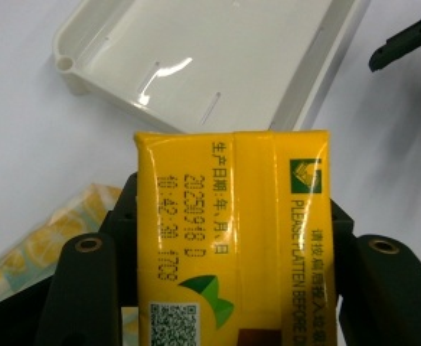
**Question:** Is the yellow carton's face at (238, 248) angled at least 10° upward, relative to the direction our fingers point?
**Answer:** yep

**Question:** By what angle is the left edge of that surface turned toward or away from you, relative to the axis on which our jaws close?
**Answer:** 1° away

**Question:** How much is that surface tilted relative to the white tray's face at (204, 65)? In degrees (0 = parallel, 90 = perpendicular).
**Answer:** 12°

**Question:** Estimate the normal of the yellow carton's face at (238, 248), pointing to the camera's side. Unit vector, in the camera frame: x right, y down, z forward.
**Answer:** x=0.06, y=-0.07, z=-1.00

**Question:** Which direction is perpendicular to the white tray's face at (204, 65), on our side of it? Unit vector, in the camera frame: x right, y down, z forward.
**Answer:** x=0.10, y=-0.28, z=-0.96

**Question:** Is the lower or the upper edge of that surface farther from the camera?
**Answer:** upper

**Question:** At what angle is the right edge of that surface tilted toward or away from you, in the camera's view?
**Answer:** 5° away

